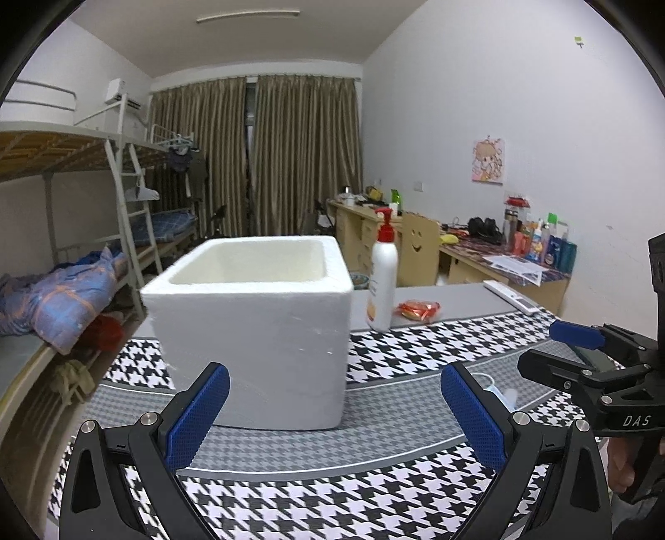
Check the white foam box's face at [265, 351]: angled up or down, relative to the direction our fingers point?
Down
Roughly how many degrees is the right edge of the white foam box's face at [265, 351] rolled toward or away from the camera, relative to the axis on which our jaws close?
4° away
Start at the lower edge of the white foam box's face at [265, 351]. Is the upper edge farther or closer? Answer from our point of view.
Closer
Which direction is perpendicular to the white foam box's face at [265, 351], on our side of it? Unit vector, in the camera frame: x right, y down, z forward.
(0.08, 0.33, -0.94)
